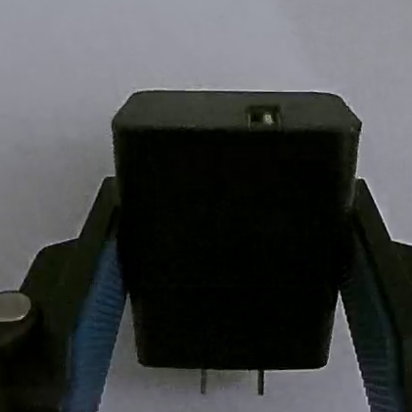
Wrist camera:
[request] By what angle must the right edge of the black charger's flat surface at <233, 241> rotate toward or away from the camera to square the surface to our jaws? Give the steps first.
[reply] Normal (right, down, forward): x=-0.08, y=0.42, z=-0.90
Line between the fingertips: x=1.00, y=0.01, z=-0.03
Result: Turn it away from the camera by 3 degrees
